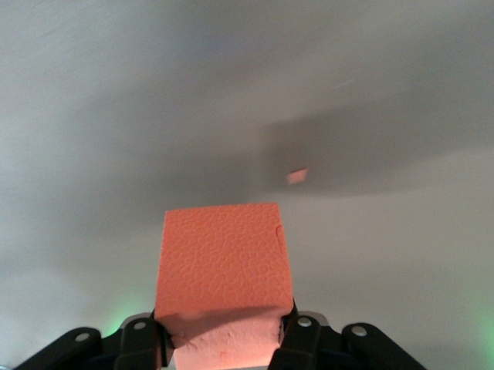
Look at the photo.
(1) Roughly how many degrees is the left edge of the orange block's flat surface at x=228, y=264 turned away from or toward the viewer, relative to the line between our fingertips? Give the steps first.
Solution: Normal (right, down, forward): (-0.02, -0.65, -0.76)
Line between the fingertips: (1.00, -0.01, 0.00)
Result: 1 degree away
